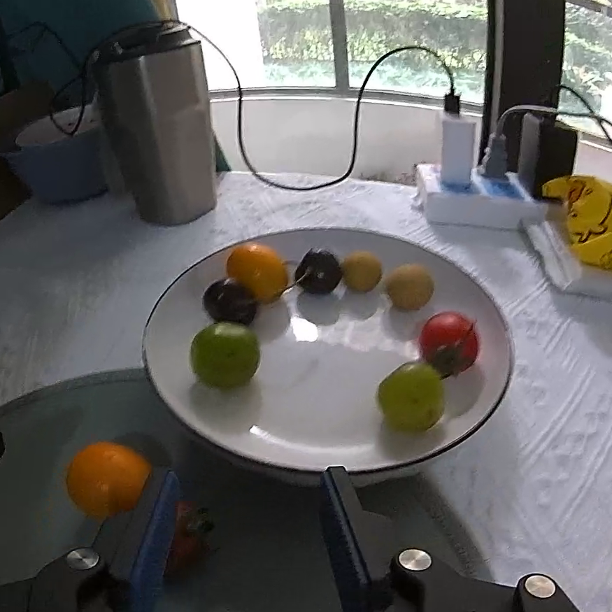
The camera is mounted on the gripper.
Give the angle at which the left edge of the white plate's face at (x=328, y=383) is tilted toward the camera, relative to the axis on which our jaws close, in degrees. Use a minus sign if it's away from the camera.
-7
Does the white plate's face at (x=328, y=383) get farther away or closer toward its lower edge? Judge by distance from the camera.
Closer
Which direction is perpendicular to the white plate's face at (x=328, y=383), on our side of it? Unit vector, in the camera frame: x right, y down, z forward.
x=-0.03, y=-0.79, z=-0.61
